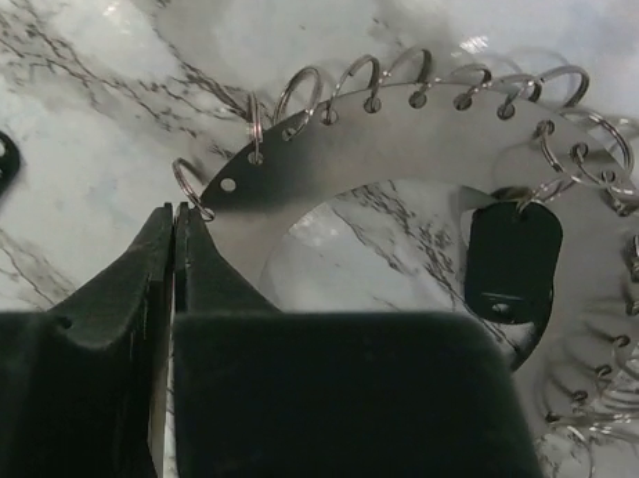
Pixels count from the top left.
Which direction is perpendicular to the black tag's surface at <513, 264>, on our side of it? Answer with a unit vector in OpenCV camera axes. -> x=-0.02, y=0.48, z=-0.88
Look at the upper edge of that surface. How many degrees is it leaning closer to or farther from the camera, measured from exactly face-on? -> 31° closer
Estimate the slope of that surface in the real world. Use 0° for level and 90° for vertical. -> 2°
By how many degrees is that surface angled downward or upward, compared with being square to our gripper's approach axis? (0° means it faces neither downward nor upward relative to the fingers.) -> 30° up
